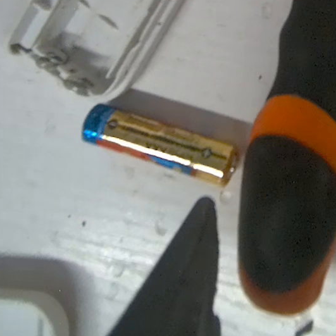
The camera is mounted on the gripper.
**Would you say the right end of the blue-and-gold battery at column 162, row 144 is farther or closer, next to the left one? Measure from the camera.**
Closer.

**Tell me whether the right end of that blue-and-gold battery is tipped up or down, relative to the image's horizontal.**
Down.

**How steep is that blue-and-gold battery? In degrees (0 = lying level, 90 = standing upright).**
2°.

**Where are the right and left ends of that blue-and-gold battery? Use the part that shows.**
column 234, row 168 and column 85, row 119

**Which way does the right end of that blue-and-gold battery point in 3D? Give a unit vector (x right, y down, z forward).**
(0.90, 0.32, -0.28)

